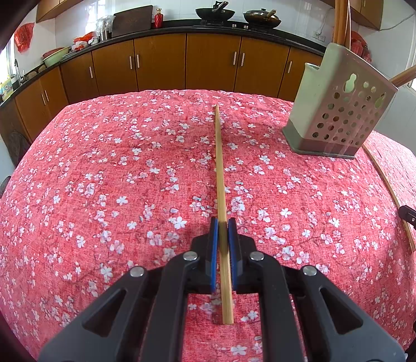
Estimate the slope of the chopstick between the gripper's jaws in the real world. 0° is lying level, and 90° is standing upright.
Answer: 0 degrees
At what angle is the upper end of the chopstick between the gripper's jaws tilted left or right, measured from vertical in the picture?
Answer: left by 3 degrees
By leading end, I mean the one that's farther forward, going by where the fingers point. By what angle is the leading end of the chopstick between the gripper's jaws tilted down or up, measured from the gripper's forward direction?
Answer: up by 37 degrees
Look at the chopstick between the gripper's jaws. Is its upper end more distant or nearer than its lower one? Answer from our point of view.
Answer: more distant
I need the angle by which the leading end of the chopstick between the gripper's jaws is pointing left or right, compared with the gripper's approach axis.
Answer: left by 3 degrees
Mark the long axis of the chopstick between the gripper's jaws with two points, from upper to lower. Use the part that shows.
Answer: (216, 103) and (228, 324)
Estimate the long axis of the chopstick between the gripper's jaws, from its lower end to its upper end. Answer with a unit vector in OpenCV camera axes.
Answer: x=0.01, y=-0.79, z=0.62
